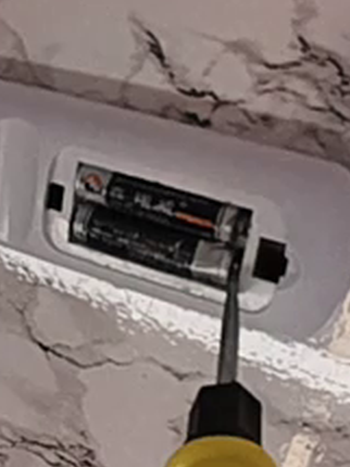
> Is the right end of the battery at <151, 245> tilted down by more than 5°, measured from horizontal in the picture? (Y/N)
Y
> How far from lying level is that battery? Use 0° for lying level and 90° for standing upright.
0°.
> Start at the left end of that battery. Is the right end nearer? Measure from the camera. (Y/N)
Y
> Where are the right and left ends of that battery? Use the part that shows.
<230, 269> and <72, 220>
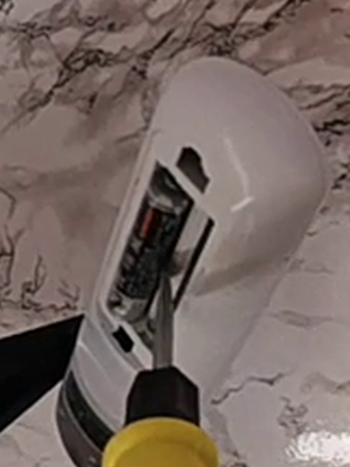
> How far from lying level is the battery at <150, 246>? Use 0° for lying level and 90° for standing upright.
4°.
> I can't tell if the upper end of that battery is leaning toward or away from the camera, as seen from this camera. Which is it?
Toward.
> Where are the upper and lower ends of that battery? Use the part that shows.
<177, 171> and <123, 320>
